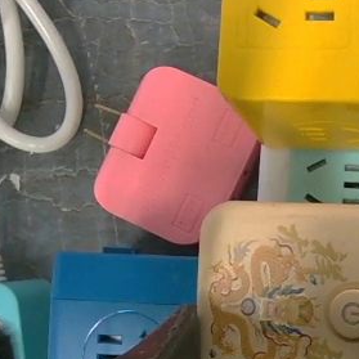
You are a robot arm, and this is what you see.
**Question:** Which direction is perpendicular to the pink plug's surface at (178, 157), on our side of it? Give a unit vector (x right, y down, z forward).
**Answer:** (-0.31, -0.16, -0.94)

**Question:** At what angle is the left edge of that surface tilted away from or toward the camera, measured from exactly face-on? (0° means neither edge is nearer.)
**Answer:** away by 19°

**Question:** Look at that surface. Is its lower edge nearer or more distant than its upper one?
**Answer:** nearer

